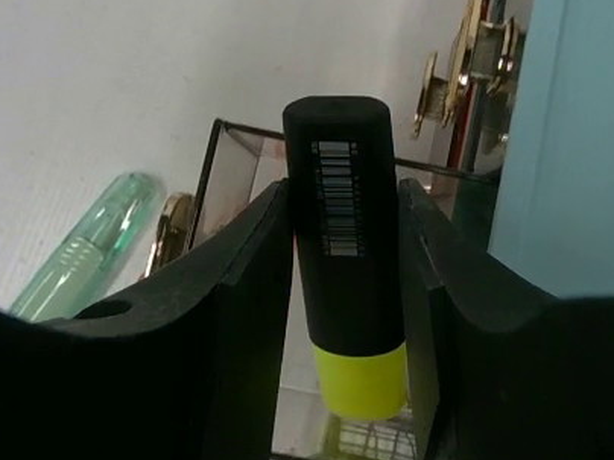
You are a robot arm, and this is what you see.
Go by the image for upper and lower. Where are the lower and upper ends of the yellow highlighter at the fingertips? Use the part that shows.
<367, 421> and <330, 94>
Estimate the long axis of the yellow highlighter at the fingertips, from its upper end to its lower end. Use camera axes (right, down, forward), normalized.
(0.12, 0.82, 0.56)
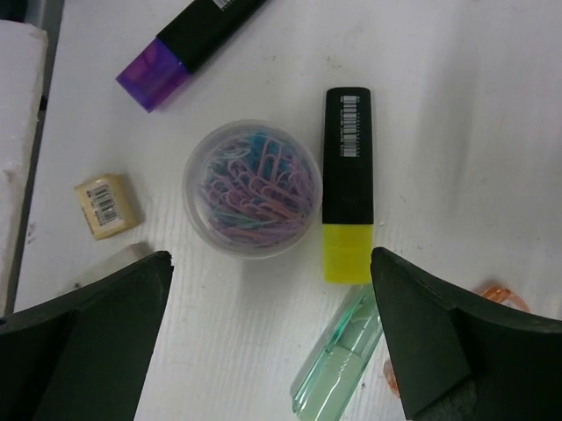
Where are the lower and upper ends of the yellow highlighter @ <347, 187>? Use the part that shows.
<346, 283> and <348, 87>
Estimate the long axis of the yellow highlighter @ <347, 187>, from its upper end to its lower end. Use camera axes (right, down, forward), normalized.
(-0.01, 1.00, -0.01)
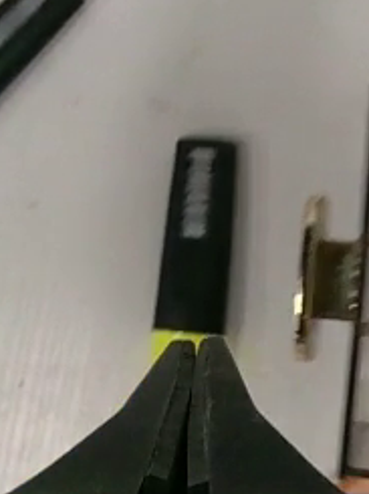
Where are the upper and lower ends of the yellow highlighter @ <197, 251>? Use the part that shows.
<210, 138> and <184, 363>
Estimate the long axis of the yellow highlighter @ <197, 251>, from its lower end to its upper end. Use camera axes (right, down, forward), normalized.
(0.11, -0.99, 0.11)
